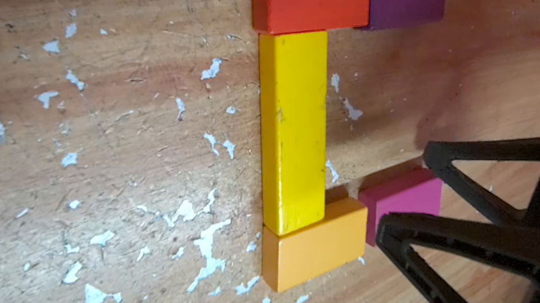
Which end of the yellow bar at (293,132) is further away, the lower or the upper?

The lower end

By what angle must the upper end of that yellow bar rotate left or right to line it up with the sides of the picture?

Turn it right by 1 deg

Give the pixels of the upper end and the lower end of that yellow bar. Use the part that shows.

(291,31) and (296,236)

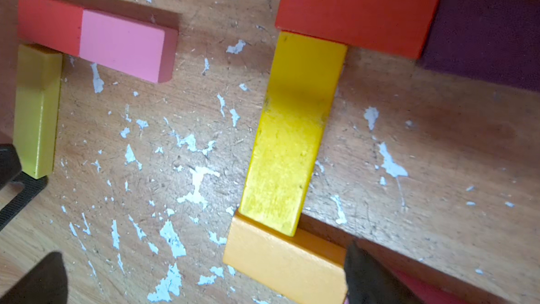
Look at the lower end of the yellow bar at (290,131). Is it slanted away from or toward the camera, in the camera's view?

Away from the camera

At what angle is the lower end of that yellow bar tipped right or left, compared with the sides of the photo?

Left by 15 deg

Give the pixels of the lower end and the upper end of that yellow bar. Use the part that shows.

(265,226) and (315,38)

